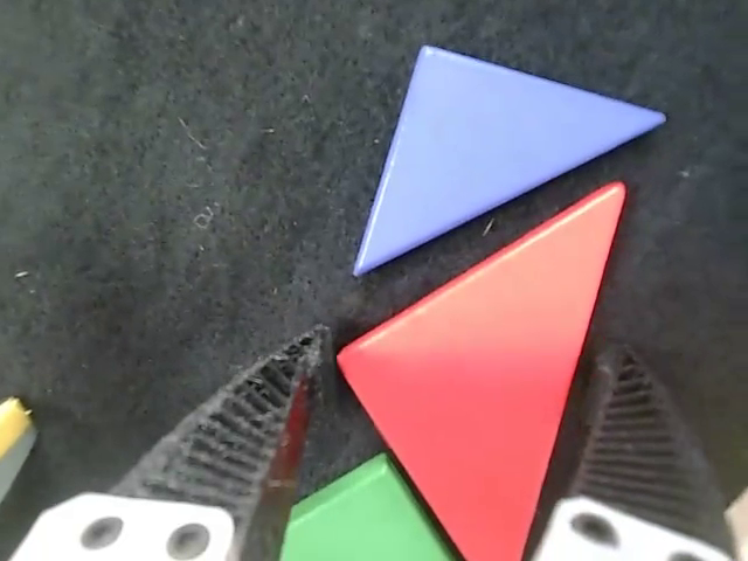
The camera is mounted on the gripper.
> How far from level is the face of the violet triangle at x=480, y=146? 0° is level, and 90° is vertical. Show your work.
Normal (right, down, forward): [-0.17, 0.13, -0.98]
Up: [-0.17, 0.15, -0.97]
Result: 1 deg
